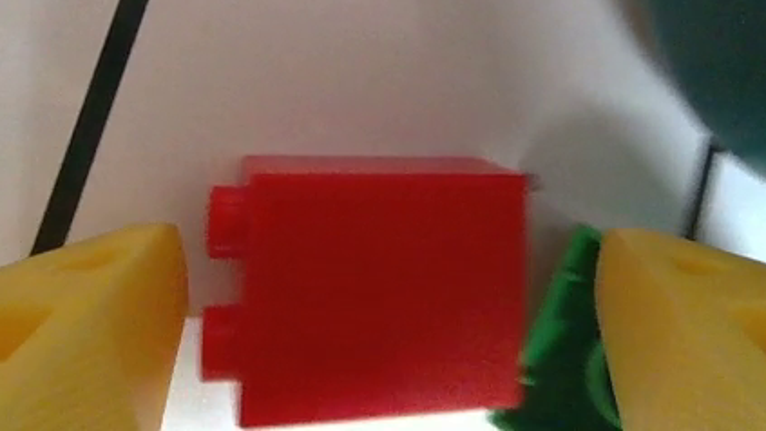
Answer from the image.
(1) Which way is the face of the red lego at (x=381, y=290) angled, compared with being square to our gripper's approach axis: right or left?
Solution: right
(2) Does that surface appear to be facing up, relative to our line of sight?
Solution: no
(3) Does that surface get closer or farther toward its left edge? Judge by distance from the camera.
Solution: closer
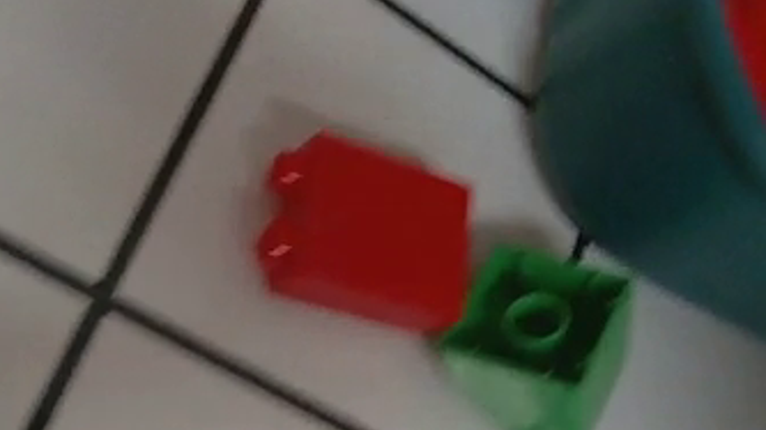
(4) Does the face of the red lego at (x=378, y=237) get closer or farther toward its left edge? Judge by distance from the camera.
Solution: closer
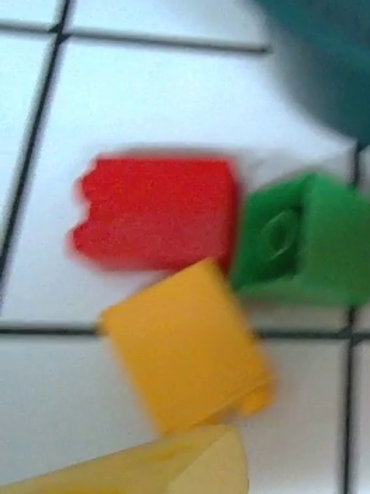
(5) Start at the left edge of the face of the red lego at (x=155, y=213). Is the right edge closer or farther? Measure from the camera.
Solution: closer
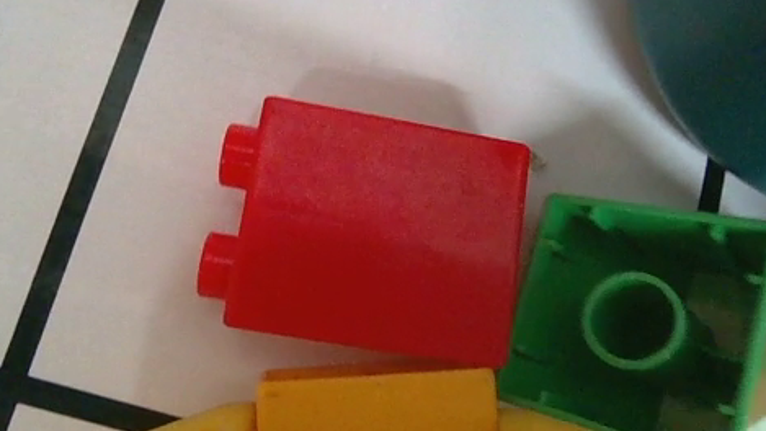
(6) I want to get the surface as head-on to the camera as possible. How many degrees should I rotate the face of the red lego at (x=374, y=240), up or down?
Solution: turn it 6° down
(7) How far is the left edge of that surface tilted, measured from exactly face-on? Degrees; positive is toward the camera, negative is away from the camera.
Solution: 7
